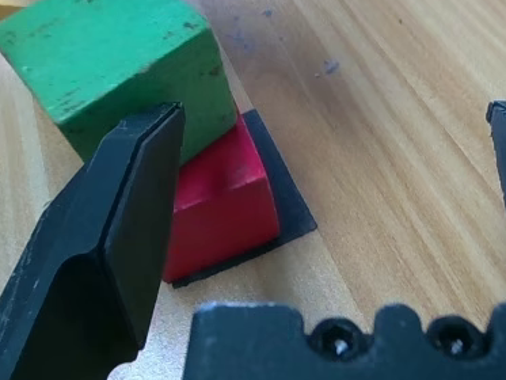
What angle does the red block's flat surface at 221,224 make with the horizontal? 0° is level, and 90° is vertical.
89°
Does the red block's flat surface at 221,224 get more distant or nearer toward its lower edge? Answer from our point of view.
More distant
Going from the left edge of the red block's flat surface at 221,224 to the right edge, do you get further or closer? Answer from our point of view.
Further
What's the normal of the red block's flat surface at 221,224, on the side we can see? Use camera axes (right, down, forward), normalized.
(0.34, 0.78, -0.53)
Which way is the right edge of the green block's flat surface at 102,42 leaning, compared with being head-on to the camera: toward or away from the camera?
Toward
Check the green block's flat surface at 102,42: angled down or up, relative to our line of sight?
Up
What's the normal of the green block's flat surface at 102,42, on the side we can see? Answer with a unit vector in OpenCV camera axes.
(-0.12, -0.49, -0.86)
